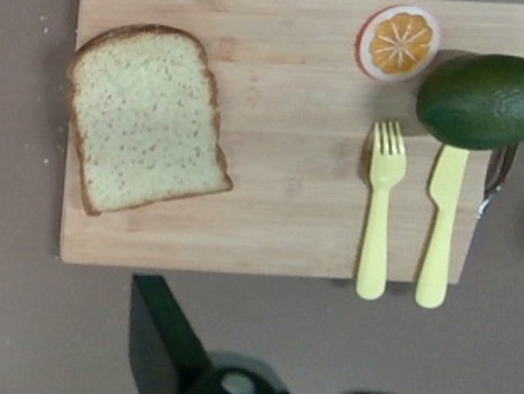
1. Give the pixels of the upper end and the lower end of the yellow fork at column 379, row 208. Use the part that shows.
column 391, row 120 and column 367, row 299
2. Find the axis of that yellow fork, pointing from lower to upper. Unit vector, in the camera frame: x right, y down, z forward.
[0.08, -0.85, -0.53]
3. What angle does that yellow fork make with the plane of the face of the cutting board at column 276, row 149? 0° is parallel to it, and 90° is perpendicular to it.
3°
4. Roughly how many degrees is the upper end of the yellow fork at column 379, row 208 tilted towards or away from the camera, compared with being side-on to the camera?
towards by 32°
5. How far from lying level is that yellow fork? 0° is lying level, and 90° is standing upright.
3°
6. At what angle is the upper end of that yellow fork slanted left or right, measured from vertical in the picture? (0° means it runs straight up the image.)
right by 8°
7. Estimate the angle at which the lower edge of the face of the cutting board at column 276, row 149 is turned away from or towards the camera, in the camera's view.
away by 27°
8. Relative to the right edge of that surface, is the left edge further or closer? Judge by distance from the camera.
closer
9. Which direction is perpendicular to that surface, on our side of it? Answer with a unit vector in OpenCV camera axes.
[0.29, 0.49, -0.82]
